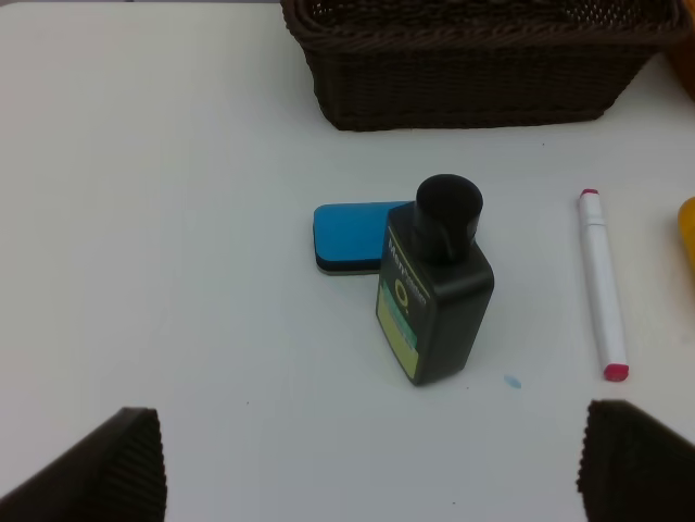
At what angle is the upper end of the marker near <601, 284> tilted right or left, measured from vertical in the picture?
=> left by 9°
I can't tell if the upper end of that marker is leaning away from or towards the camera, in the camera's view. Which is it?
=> away
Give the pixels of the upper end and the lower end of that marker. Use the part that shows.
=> <587, 189> and <617, 381>
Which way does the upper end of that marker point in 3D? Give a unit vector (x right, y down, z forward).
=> [0.10, -0.79, 0.60]
